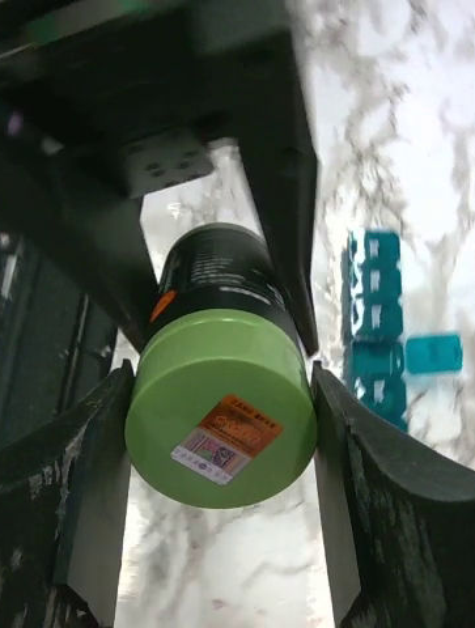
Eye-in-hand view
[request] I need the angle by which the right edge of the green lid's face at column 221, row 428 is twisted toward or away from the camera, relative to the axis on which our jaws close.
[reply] away by 3°
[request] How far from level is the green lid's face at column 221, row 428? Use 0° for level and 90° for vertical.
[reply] 41°
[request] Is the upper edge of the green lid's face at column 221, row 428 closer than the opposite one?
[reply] yes
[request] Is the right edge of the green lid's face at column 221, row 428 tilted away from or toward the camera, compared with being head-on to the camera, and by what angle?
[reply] away by 1°
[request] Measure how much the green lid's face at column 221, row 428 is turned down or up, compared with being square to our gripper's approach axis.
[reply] up by 24°
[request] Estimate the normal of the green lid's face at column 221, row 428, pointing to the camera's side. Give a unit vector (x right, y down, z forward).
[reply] (0.03, 0.43, -0.90)
